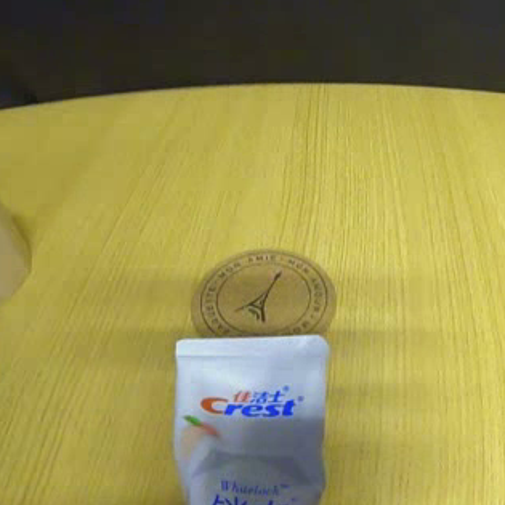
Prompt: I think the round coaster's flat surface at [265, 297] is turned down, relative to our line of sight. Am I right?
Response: No

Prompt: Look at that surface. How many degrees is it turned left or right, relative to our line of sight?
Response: Left by 7 degrees

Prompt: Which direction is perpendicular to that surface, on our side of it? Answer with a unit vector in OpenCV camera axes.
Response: (-0.11, -0.69, -0.71)

